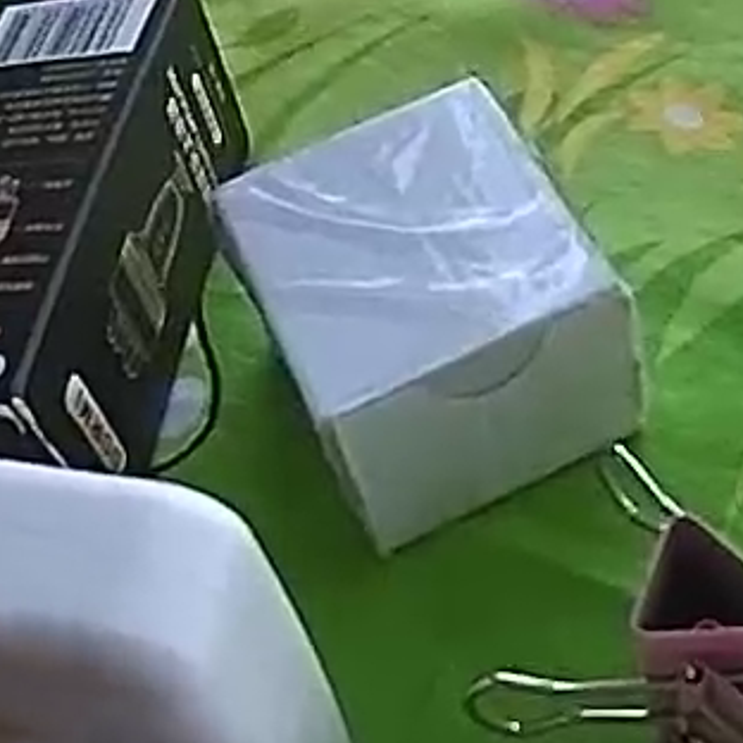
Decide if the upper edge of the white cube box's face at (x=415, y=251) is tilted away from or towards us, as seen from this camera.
away
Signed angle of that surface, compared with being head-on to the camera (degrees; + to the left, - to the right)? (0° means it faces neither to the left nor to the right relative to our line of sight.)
14
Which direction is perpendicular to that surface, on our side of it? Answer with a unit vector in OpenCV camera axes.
(-0.22, -0.56, -0.80)
